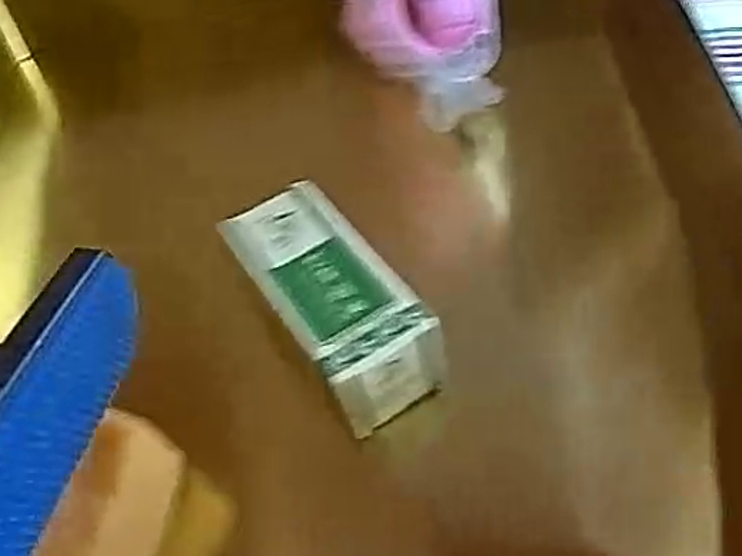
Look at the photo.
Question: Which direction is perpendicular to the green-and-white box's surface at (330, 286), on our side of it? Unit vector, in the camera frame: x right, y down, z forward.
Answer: (-0.15, -0.60, -0.78)

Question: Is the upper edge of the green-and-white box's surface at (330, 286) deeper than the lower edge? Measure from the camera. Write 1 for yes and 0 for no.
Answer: 1

